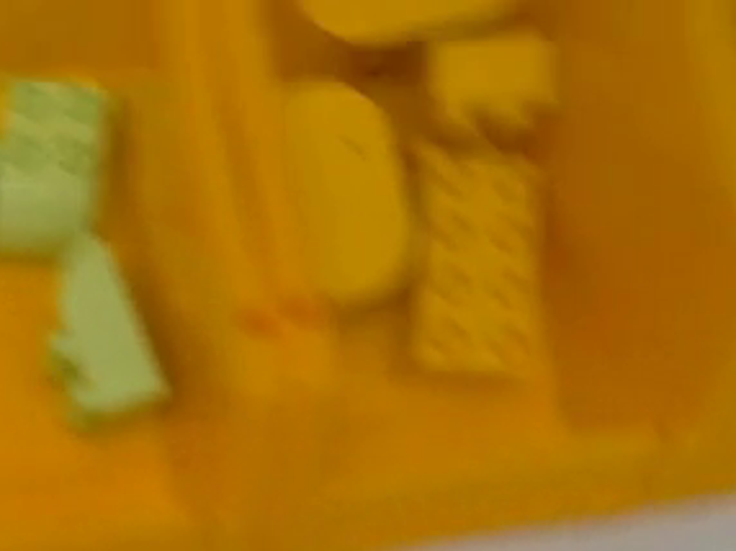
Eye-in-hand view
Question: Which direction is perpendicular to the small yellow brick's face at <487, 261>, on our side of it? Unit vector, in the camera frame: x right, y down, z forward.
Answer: x=0.39, y=-0.34, z=-0.86

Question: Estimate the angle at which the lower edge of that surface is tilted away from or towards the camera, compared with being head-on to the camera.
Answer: 22 degrees towards

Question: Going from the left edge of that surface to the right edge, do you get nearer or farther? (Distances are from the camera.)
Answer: Farther

